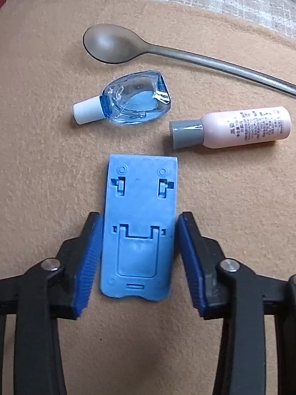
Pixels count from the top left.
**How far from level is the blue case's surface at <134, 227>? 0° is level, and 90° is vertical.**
4°

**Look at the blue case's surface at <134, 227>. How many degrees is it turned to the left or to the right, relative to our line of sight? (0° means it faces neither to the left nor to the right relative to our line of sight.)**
left by 3°

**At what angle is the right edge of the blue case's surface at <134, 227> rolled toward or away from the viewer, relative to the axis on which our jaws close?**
toward by 2°

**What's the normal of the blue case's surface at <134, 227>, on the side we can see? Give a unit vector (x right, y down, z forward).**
(0.00, -0.07, -1.00)

